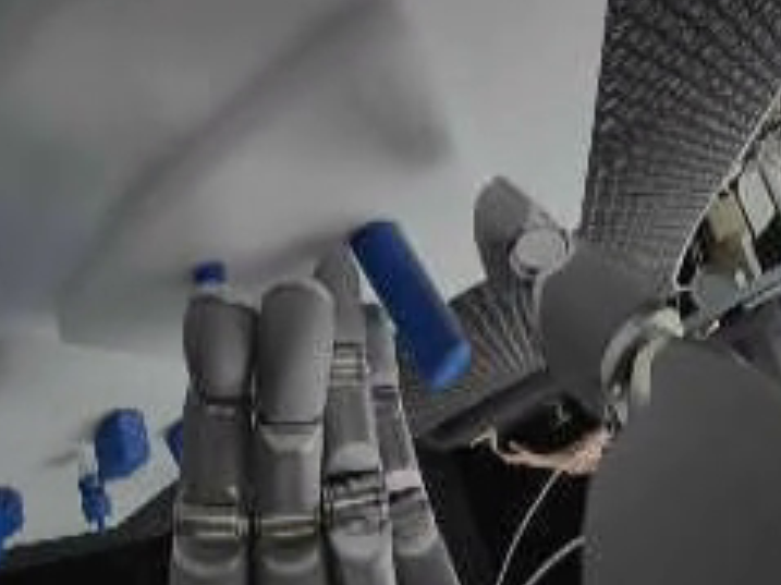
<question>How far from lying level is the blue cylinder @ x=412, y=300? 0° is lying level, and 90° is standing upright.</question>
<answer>77 degrees.</answer>
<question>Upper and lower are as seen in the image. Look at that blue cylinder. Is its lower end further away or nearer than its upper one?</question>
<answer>Nearer.</answer>
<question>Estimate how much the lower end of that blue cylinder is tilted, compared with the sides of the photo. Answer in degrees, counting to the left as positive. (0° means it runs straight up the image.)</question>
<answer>-29</answer>
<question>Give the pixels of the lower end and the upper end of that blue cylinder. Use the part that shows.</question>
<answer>x=455, y=379 and x=369, y=220</answer>
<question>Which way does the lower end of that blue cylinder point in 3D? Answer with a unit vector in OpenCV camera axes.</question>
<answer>[0.47, 0.71, -0.52]</answer>
